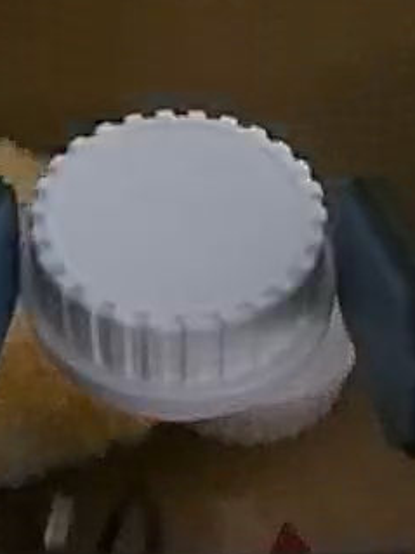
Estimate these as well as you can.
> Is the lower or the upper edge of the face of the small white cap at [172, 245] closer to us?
the lower edge
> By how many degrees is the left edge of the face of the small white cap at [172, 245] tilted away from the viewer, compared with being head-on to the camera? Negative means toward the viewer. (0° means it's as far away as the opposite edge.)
5
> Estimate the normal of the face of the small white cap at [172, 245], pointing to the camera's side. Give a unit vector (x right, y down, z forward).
[-0.05, -0.61, -0.79]
